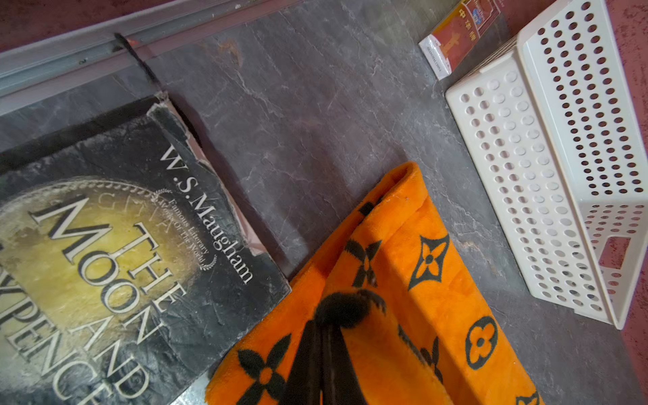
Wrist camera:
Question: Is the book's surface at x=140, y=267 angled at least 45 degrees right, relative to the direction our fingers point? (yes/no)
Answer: No

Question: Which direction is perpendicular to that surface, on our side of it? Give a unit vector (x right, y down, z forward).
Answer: [0.42, -0.05, -0.91]

